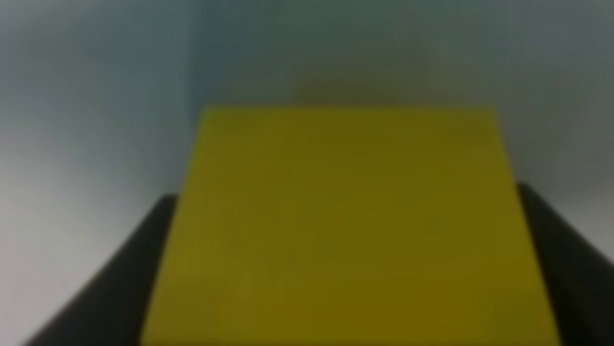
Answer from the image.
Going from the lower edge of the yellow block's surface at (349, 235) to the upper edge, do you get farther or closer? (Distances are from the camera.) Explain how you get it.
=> Normal (right, down, forward): (0.00, -0.74, -0.67)
Result: Farther.
